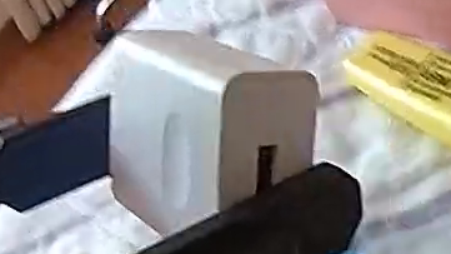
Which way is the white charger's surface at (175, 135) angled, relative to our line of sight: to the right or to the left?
to the left

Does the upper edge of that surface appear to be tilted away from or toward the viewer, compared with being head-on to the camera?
toward the viewer

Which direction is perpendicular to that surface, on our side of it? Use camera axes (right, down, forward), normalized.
[-0.83, 0.11, -0.55]

